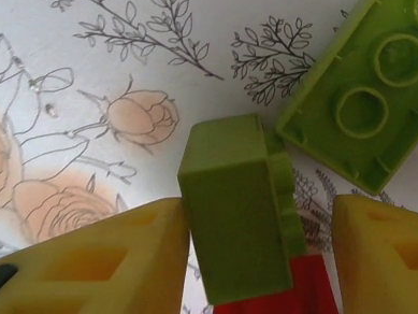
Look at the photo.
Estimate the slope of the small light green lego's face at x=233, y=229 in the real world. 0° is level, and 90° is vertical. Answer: 4°
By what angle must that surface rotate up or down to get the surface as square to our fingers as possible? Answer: turn it 12° down
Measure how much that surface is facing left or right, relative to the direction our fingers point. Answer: 1° right
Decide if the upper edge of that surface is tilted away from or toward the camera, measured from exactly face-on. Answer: toward
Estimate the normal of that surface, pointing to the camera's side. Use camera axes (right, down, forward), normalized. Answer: (-0.07, 0.45, -0.89)
